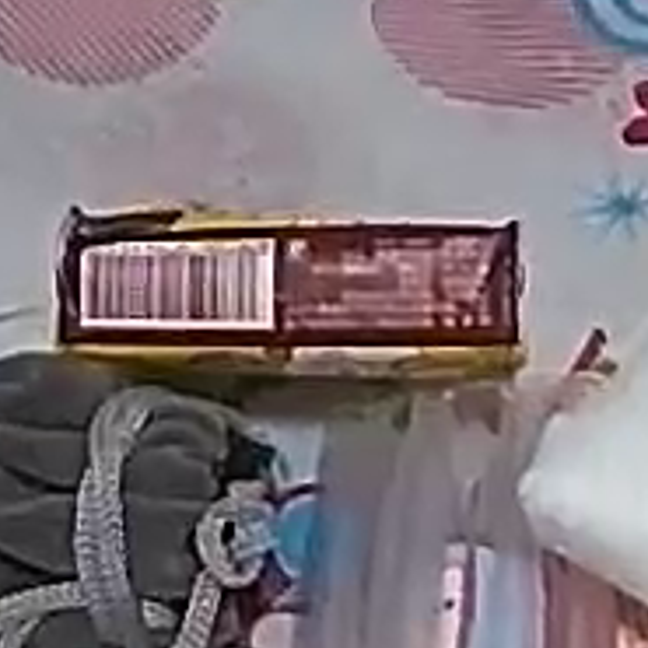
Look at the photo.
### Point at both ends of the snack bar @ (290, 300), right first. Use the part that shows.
(525, 307) and (54, 286)

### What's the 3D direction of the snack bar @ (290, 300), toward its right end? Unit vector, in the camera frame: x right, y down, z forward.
[1.00, 0.04, -0.04]

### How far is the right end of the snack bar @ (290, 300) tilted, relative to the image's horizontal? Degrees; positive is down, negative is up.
3

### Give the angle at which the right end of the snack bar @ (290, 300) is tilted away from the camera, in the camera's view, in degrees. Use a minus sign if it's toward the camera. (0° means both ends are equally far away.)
-3

